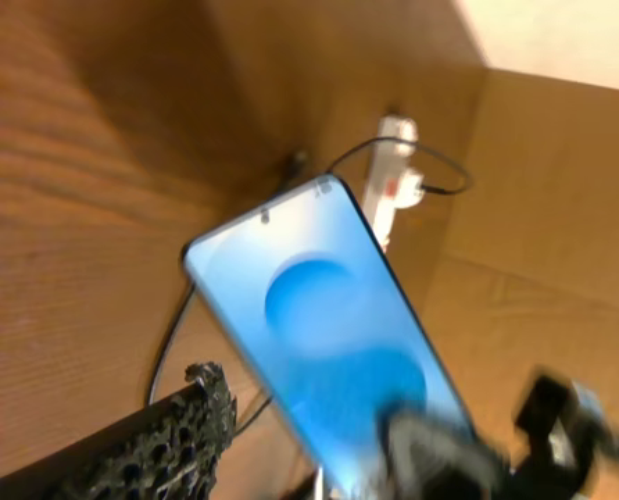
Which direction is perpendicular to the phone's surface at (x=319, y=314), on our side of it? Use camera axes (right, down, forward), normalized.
[-0.03, 0.10, -0.99]
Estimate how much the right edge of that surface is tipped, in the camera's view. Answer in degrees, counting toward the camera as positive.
0
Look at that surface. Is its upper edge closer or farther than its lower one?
Closer.
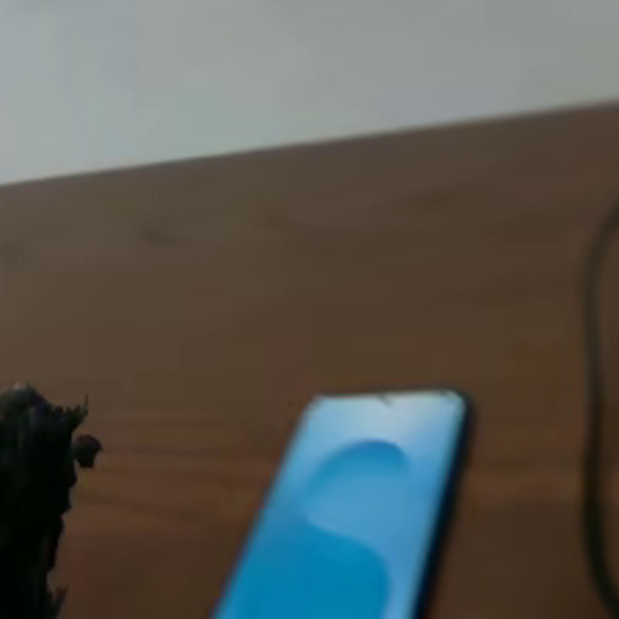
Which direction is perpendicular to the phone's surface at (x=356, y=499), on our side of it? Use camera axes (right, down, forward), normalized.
[-0.31, -0.78, -0.54]
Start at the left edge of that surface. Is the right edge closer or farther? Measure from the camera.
Closer.
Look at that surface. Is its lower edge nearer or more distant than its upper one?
Nearer.
